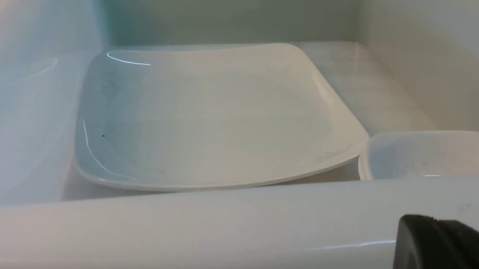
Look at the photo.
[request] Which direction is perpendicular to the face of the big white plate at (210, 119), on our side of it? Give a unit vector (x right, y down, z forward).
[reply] x=0.01, y=-0.83, z=-0.55
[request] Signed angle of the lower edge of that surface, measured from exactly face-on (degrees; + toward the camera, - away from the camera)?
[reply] 58
